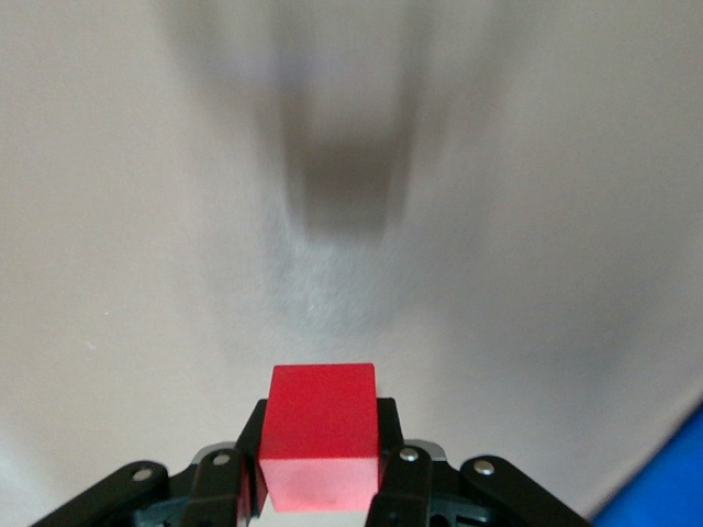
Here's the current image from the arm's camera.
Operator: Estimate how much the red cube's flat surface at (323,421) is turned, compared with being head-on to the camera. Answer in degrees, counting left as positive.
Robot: 5
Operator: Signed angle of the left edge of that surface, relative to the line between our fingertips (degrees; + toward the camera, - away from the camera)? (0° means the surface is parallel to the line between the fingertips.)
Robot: -1
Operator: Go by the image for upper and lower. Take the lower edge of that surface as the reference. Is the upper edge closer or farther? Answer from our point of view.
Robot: farther
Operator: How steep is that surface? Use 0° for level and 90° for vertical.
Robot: 89°
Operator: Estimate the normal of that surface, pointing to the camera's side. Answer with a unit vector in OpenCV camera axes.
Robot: [-0.03, -0.81, -0.58]
